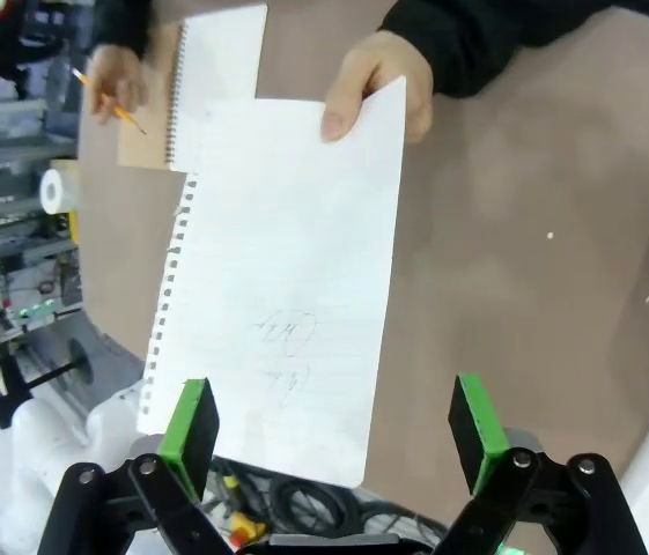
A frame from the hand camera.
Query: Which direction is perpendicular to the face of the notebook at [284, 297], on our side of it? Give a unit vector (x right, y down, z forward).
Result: (-0.27, -0.34, -0.90)
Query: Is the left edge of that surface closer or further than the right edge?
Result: further
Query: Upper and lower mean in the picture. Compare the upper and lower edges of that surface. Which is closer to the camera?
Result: lower
